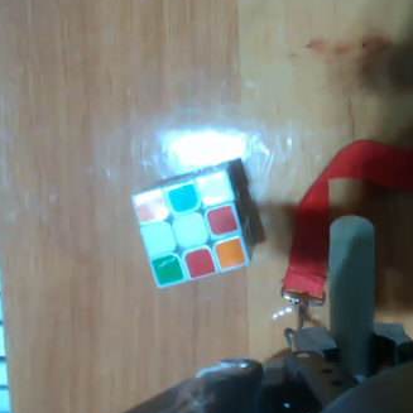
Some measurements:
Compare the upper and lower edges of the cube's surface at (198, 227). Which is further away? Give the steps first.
Normal (right, down, forward): [-0.12, 0.13, -0.98]
Result: The lower edge.

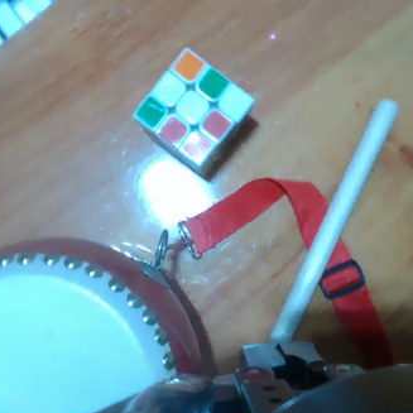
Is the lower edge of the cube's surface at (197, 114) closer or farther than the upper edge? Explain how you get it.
Normal (right, down, forward): [-0.03, -0.08, -1.00]
Result: Closer.

